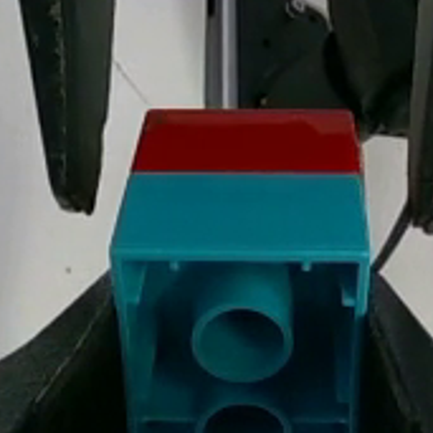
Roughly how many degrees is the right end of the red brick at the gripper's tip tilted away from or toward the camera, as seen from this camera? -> 0 deg
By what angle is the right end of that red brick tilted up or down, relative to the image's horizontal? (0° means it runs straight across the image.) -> 0 deg
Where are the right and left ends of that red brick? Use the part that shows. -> (361, 141) and (132, 141)
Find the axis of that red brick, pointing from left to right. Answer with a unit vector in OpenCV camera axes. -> (1.00, 0.00, -0.03)
